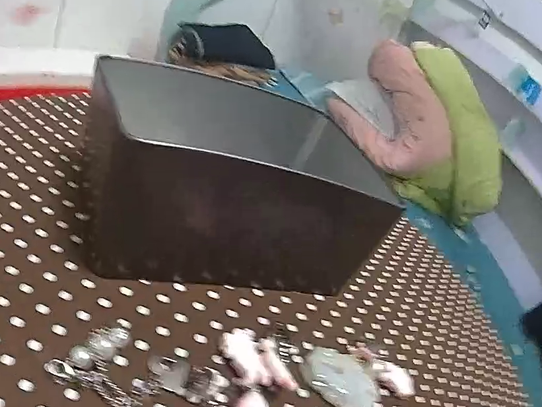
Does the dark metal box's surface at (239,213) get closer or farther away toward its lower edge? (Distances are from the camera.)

farther away

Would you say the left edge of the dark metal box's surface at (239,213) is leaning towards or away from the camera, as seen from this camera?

towards the camera

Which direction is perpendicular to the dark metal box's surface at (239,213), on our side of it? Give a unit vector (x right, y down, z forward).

[0.34, 0.64, -0.68]

